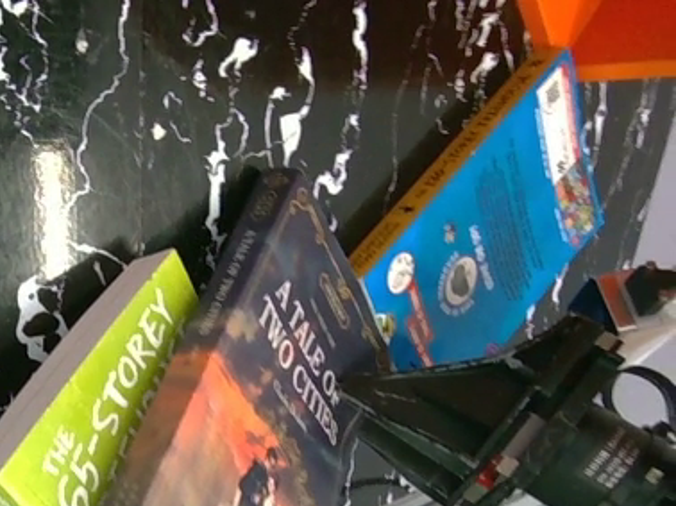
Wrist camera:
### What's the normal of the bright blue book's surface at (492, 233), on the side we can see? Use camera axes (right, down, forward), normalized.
x=0.75, y=0.15, z=-0.64

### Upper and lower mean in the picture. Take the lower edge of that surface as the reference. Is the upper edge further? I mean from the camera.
nope

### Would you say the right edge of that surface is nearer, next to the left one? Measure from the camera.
nope

